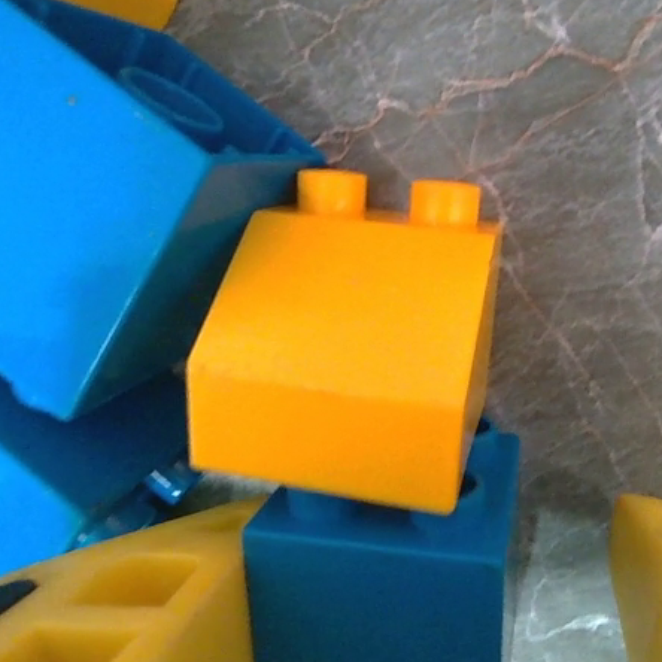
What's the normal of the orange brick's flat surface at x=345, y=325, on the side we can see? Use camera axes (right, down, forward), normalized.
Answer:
(-0.25, -0.43, -0.87)
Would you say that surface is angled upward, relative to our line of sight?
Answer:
yes
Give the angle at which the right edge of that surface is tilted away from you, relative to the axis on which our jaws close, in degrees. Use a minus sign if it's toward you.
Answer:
-4
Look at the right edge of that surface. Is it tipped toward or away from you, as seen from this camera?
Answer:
toward
